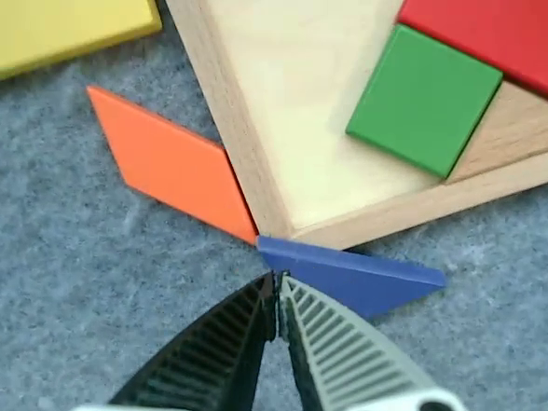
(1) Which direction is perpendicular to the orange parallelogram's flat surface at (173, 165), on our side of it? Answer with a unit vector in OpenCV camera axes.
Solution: x=-0.12, y=0.20, z=-0.97
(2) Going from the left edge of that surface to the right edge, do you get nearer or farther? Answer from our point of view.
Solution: nearer
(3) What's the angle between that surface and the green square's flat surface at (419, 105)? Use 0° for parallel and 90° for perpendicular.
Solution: 1 degree
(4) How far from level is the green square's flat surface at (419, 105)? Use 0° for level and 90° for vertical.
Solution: 1 degree
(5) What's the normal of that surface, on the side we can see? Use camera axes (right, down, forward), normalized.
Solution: x=-0.14, y=0.18, z=-0.97
